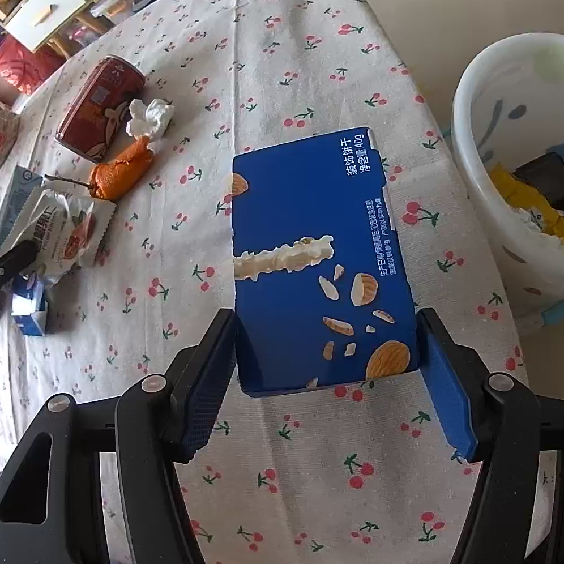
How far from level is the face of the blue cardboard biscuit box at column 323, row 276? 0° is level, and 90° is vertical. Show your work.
Normal (right, down, forward): [-0.26, -0.20, -0.94]
Up: [-0.39, -0.16, -0.91]
Result: 8°
